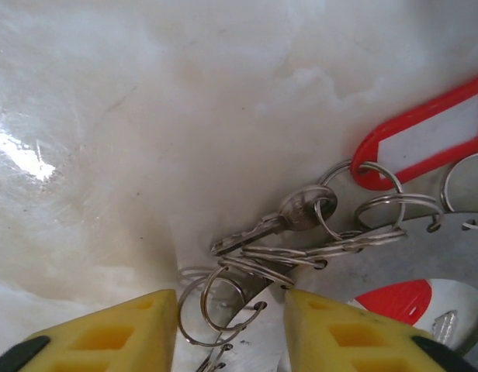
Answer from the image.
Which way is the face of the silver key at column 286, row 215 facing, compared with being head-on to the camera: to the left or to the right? Right.
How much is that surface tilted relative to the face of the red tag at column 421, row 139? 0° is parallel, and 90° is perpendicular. 4°.
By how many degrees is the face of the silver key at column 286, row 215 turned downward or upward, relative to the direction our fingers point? Down by 1°.
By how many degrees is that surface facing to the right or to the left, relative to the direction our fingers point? Right by 6°.
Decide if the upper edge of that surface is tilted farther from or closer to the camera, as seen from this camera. Closer.
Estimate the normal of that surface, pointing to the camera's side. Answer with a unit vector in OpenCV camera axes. (0.14, 0.44, -0.89)
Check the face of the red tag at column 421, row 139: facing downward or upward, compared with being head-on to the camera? Down.
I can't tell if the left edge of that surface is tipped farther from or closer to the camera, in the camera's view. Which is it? Closer.
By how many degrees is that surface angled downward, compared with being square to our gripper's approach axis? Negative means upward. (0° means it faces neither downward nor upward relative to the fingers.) 5
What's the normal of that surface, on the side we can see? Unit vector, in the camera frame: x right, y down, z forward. (0.17, 0.49, -0.85)
